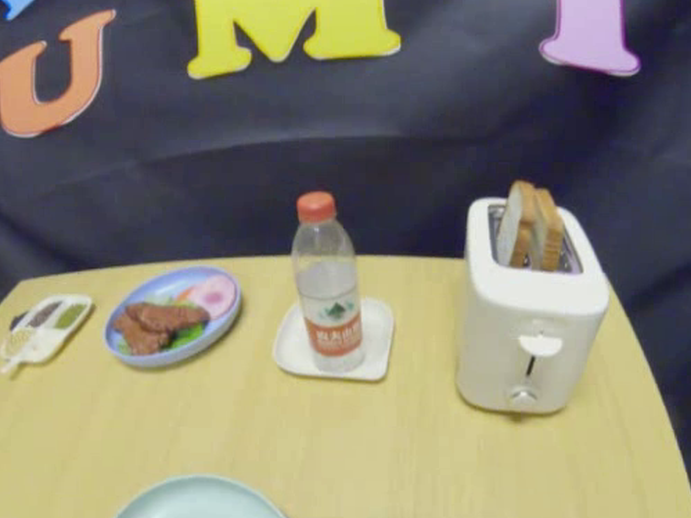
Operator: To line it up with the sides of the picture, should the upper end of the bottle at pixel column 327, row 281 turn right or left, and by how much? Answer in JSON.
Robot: {"turn": "right", "degrees": 8}
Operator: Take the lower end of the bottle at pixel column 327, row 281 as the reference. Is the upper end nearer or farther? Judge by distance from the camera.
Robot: Nearer
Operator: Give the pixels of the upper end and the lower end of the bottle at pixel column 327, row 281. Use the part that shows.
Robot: column 315, row 191 and column 341, row 372
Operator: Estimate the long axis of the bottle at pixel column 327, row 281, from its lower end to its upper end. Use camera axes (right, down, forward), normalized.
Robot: [-0.08, -0.87, -0.49]
